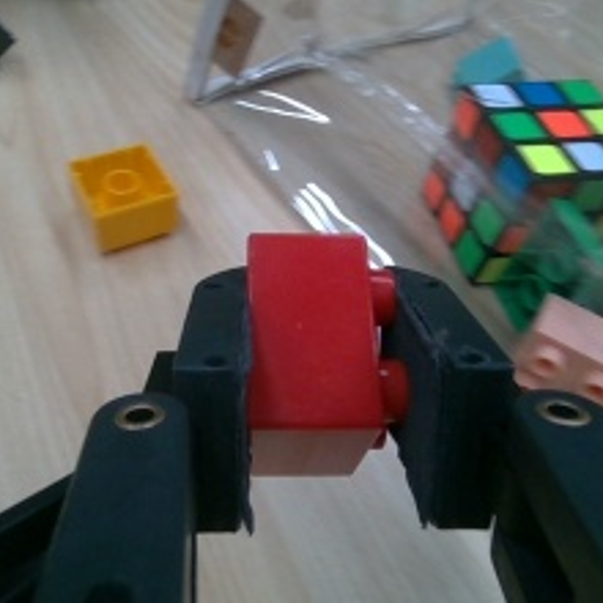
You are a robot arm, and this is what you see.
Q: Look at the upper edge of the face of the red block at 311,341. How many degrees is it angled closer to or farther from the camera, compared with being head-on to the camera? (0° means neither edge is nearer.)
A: Farther by 28°
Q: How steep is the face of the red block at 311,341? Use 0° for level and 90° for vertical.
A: 7°
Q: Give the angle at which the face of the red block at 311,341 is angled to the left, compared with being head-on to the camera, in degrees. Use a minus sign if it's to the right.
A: -5
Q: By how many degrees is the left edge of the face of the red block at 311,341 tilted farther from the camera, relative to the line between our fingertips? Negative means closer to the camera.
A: -1
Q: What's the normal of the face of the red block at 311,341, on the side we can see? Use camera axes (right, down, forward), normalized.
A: x=0.07, y=-0.53, z=-0.85
